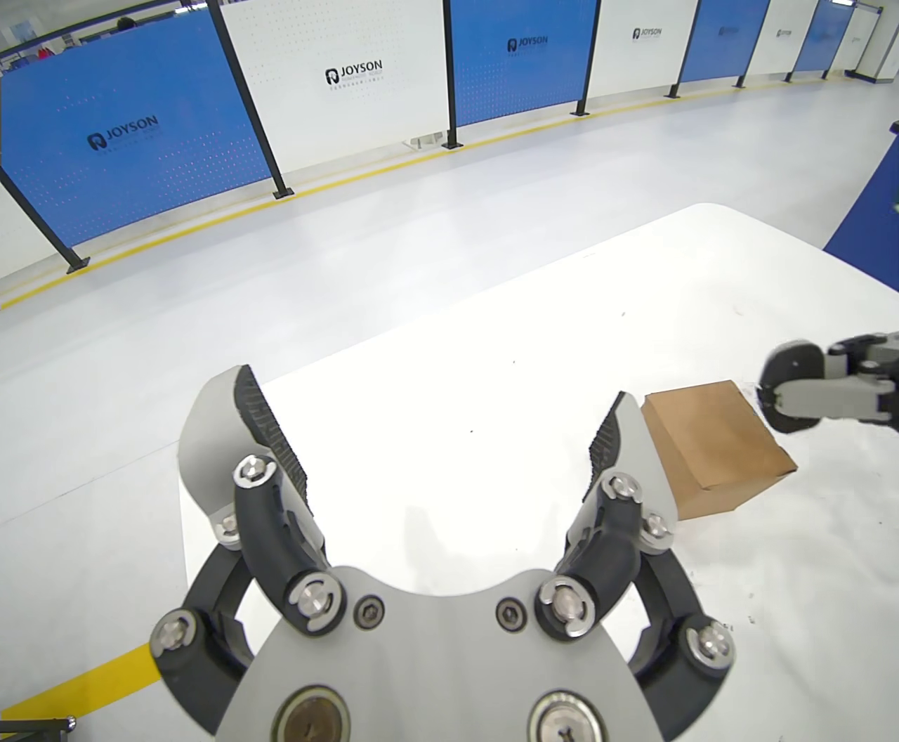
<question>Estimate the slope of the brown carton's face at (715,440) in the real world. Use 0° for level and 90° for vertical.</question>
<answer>2 deg</answer>
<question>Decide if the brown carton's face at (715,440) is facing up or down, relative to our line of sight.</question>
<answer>up</answer>
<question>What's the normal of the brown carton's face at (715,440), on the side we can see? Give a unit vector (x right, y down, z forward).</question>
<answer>(-0.07, -0.65, -0.76)</answer>
